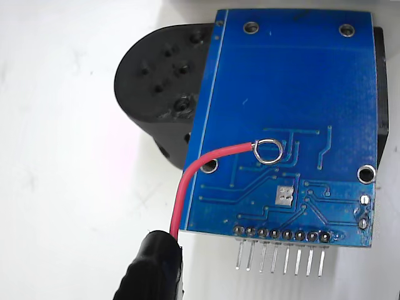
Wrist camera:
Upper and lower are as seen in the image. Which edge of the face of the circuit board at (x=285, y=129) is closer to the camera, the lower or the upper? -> Lower
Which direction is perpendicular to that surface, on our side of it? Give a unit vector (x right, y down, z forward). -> x=-0.26, y=-0.41, z=-0.88
